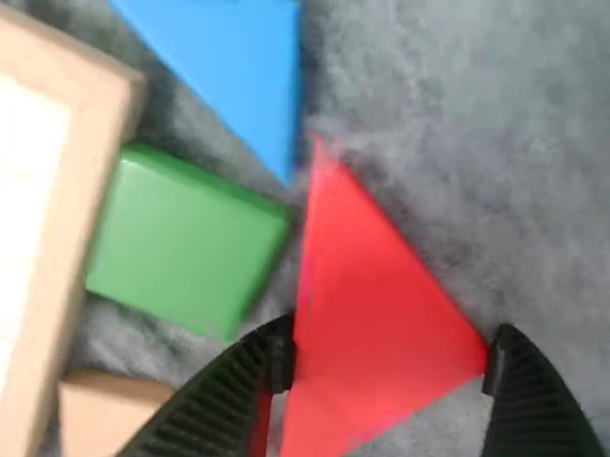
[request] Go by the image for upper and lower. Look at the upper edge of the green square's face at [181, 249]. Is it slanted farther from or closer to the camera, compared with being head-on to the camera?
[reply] Closer
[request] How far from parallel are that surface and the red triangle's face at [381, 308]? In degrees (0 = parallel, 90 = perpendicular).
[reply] 5 deg
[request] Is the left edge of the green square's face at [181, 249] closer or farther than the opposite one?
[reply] Farther
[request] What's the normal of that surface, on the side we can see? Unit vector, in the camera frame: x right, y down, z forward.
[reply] x=-0.09, y=0.39, z=-0.92
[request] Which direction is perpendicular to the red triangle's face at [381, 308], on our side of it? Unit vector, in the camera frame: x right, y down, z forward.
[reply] x=-0.07, y=0.32, z=-0.95
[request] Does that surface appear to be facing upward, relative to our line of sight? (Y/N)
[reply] N
